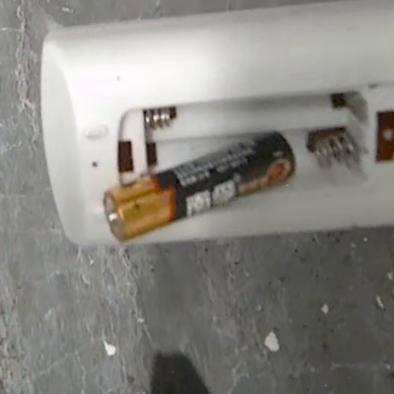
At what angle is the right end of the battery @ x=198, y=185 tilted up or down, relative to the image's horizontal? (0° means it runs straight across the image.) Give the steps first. Ends: right x=291, y=149; left x=108, y=220
Result: 21° up
